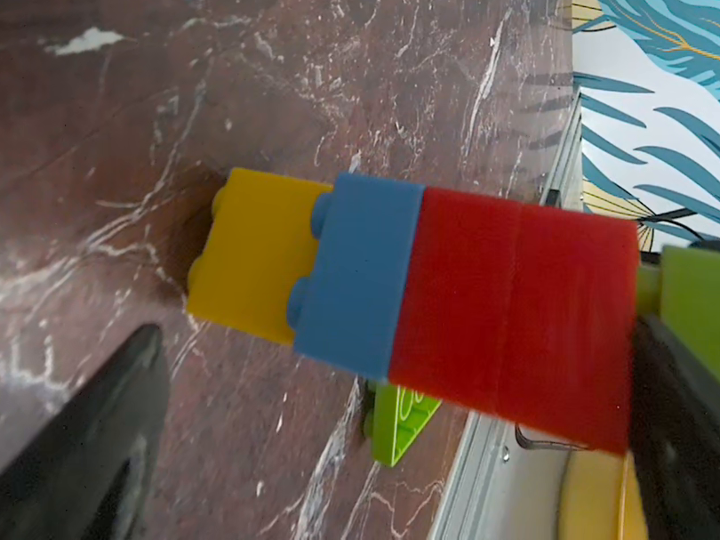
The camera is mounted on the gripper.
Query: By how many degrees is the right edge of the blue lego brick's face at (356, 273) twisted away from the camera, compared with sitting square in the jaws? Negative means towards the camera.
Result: -23
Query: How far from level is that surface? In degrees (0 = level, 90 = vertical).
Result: 88 degrees
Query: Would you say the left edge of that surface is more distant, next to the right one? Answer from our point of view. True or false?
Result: true
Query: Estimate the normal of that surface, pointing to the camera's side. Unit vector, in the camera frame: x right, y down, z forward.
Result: (-0.43, -0.15, -0.89)
